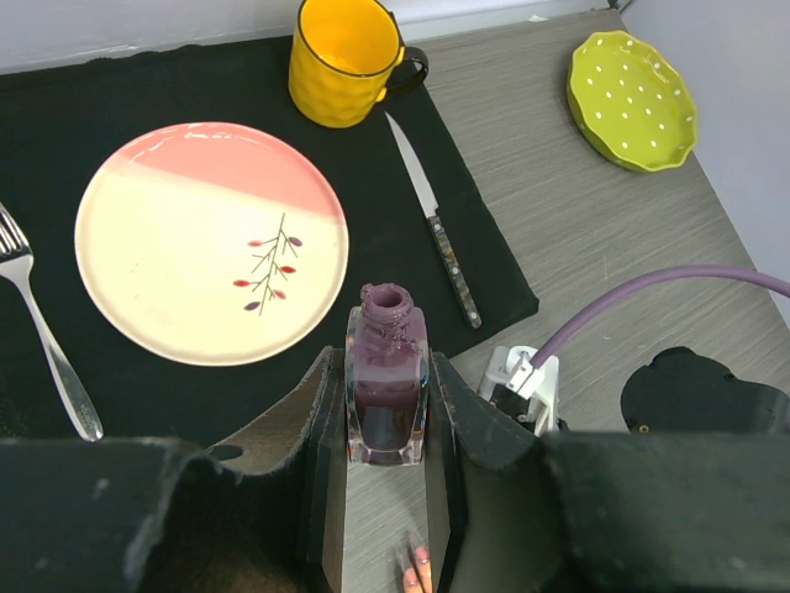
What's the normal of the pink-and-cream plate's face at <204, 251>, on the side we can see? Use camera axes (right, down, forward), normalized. (0.33, -0.25, -0.91)
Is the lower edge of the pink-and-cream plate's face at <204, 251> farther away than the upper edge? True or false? false
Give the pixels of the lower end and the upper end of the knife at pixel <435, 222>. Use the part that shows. <476, 328> and <392, 111>
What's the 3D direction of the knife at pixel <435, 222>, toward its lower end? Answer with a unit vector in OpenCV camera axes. (0.33, 0.92, -0.22)
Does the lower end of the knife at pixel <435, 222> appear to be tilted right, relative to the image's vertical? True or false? true
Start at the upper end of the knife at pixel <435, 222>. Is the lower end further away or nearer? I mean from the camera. nearer
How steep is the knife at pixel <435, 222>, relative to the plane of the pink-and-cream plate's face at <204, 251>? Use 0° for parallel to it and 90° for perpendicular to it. 5 degrees
